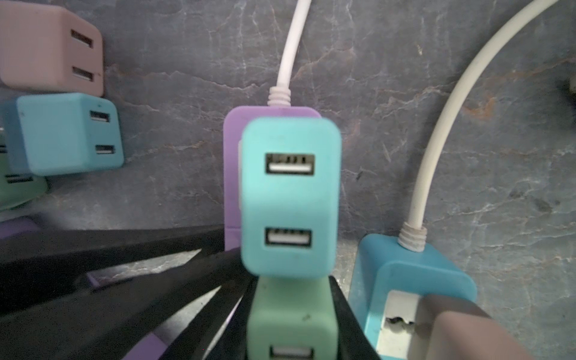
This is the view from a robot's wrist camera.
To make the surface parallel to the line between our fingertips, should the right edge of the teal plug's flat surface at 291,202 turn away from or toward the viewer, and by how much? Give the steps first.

Normal (right, down, forward): [-0.10, 0.15, -0.98]
Line between the fingertips: [1.00, 0.00, 0.00]
Result: Turn it away from the viewer by 6°.

